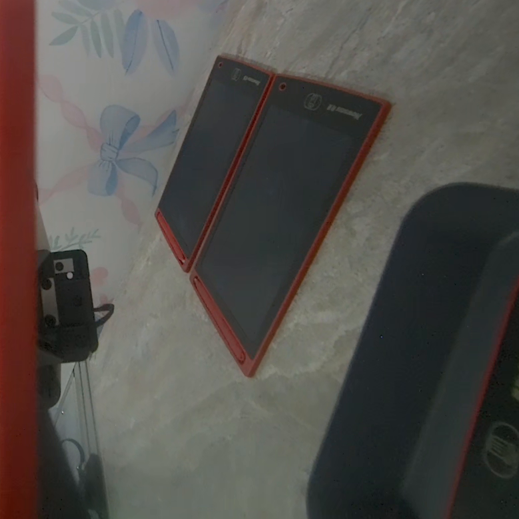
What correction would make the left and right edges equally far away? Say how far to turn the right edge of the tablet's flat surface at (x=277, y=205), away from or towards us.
turn it 55° away from us
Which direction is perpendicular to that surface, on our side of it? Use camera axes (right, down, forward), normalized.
(-0.81, -0.21, -0.55)
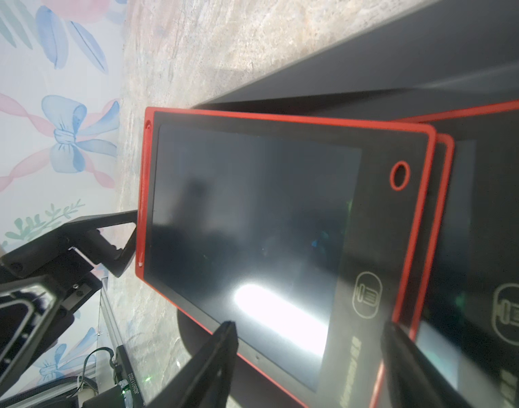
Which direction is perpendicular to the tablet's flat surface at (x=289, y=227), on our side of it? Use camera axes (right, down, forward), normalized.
(-0.70, -0.02, -0.71)
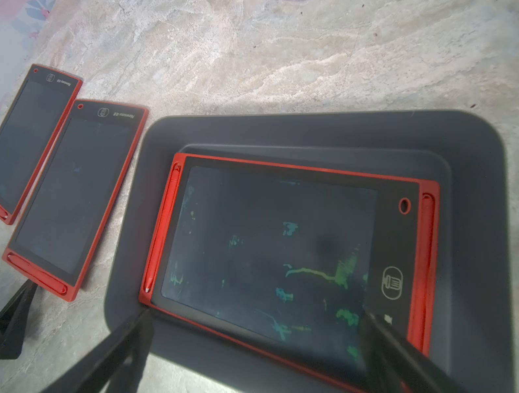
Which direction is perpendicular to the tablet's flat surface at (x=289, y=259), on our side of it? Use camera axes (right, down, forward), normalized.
(-0.29, -0.20, -0.94)
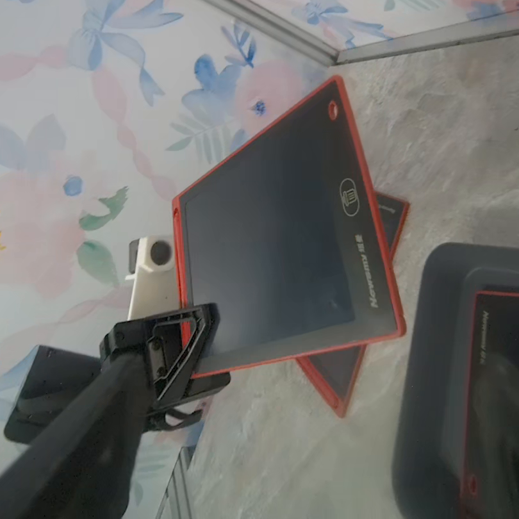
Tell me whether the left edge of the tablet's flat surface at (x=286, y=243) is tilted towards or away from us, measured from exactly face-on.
away
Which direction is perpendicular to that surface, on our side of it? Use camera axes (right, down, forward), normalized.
(-0.78, 0.00, -0.63)
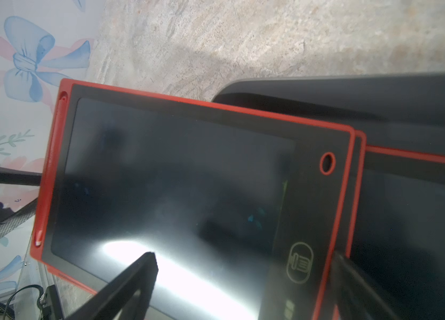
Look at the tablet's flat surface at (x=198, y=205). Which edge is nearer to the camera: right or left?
right
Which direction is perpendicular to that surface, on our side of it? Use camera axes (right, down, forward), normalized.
(-0.39, -0.08, -0.92)
